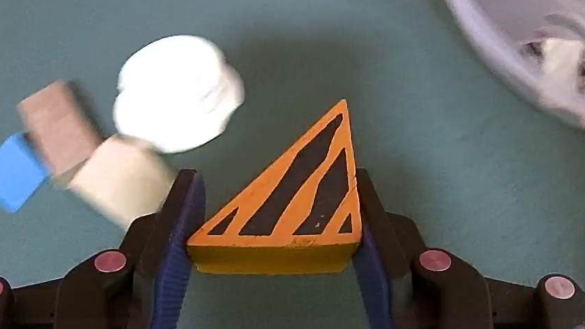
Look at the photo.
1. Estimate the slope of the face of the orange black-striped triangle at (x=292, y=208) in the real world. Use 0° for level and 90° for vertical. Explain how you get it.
Normal (right, down, forward): x=0.00, y=-0.57, z=-0.82
Up: x=0.03, y=-0.54, z=-0.84
Result: 3°
